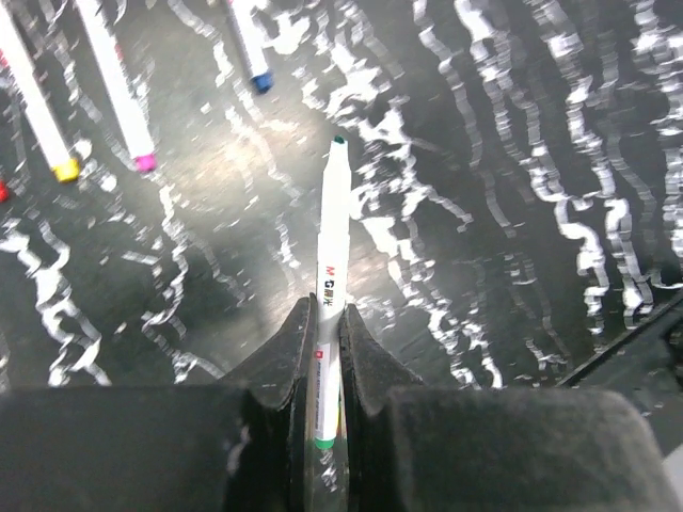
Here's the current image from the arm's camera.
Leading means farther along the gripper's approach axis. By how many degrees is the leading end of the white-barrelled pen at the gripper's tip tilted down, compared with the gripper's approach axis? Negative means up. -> -68
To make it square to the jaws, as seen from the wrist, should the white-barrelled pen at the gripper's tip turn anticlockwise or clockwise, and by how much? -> Turn it anticlockwise by 3°.
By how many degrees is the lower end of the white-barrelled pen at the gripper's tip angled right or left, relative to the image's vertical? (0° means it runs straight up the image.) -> Left by 3°.
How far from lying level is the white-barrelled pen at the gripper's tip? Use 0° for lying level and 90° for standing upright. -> 24°.
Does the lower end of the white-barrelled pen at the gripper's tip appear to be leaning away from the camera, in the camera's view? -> Yep.
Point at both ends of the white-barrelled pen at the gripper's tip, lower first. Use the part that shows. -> [323, 448] and [339, 137]
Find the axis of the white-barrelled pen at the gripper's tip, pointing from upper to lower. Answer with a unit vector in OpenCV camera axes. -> (-0.05, 0.89, 0.46)
